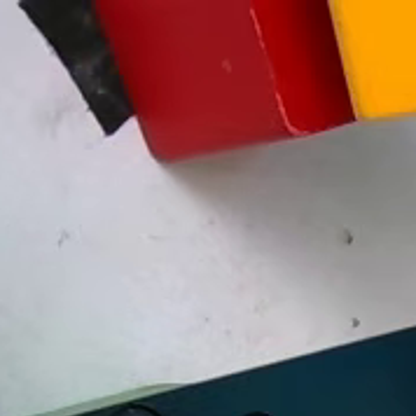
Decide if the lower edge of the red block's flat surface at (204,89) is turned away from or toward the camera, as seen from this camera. Away from the camera.
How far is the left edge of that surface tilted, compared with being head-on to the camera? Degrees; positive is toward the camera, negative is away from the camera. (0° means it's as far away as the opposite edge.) -46
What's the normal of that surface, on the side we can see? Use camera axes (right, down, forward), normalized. (-0.70, 0.30, -0.65)
